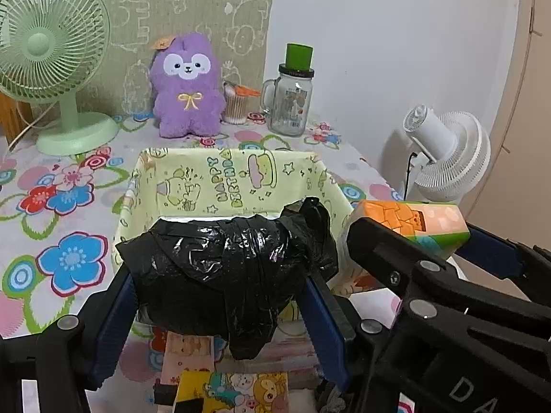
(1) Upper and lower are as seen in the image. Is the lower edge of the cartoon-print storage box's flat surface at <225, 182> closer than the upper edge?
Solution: no
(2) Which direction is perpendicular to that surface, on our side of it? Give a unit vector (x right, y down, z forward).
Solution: (0.24, 0.54, -0.80)
